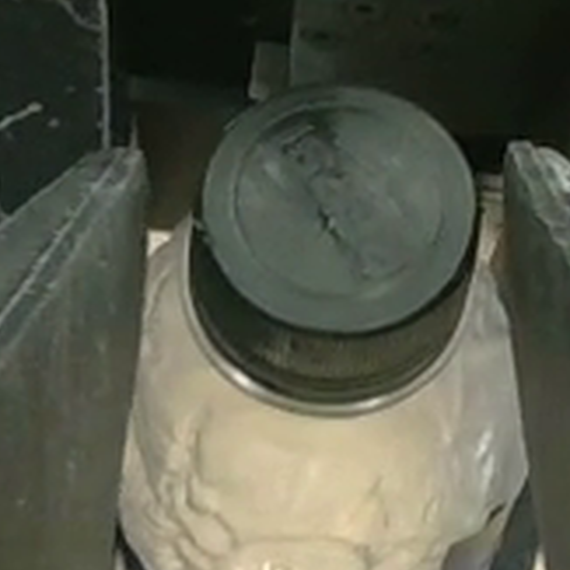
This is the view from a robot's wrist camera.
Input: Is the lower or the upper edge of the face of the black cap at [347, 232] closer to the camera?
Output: the lower edge
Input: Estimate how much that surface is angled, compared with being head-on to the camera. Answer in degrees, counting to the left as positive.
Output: -4
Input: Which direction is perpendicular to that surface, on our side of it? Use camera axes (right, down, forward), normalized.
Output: (0.03, -0.34, -0.94)
